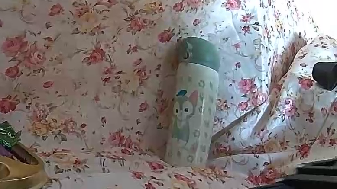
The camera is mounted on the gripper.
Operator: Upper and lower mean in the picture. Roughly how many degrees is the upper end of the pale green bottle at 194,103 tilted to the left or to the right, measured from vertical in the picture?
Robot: 6 deg right
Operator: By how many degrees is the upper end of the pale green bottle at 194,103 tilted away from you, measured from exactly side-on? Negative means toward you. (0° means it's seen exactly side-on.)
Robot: 8
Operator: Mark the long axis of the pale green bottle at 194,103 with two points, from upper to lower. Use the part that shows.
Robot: 198,37 and 185,169
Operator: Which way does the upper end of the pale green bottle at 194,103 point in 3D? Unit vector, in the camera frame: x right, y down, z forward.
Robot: (0.15, -0.98, 0.14)
